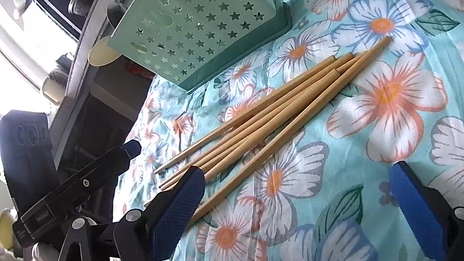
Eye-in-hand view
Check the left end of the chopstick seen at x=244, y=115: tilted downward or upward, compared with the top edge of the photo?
downward
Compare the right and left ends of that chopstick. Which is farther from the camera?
the left end
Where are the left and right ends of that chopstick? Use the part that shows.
x=154, y=174 and x=335, y=58
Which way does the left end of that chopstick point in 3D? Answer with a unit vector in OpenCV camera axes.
(-0.70, 0.44, 0.56)
